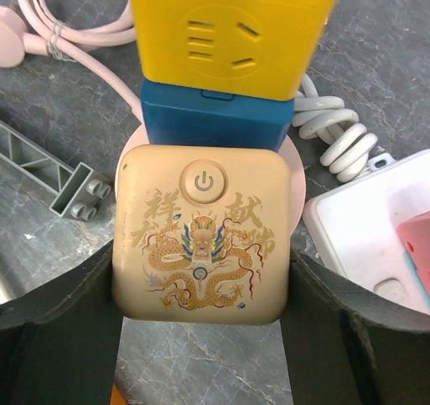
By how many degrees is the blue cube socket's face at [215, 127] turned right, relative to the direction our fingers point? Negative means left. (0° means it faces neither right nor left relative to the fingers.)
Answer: -9
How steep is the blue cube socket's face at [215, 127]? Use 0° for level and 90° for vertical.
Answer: 74°
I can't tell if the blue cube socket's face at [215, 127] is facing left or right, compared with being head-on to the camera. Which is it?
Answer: left
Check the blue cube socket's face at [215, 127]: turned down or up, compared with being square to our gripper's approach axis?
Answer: down
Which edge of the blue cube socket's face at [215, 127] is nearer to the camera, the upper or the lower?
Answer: upper
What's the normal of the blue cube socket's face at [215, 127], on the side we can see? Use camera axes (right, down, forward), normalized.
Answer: (-0.14, 0.91, -0.39)
